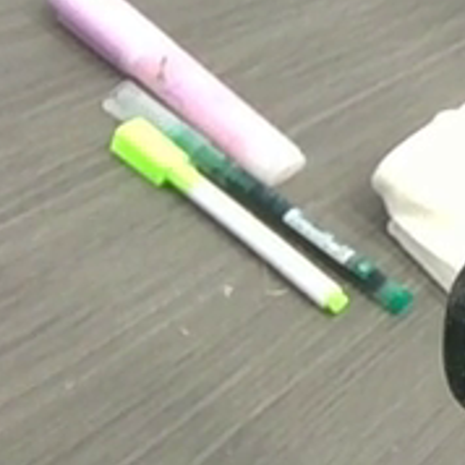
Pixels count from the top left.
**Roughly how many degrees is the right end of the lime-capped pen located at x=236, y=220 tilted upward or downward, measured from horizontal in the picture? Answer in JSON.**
{"direction": "down", "degrees": 39}

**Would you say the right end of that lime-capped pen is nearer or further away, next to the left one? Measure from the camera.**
Nearer.

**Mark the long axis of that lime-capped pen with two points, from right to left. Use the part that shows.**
x=345, y=308 and x=119, y=126

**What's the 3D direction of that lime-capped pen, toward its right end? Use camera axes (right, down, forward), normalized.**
(0.71, 0.63, -0.30)

